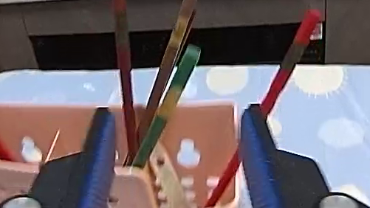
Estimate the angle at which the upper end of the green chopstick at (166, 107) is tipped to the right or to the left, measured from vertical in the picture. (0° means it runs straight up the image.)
26° to the right
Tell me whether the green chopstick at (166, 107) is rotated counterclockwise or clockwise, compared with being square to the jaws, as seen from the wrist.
clockwise
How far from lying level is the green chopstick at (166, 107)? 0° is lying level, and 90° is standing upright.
62°
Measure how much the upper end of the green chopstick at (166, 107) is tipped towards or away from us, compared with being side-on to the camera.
37° towards us
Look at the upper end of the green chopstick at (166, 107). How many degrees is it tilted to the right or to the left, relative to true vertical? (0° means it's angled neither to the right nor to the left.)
27° to the right
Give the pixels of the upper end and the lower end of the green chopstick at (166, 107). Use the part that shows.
(196, 46) and (136, 167)
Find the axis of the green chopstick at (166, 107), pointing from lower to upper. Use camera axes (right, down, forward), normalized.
[0.37, -0.73, -0.58]
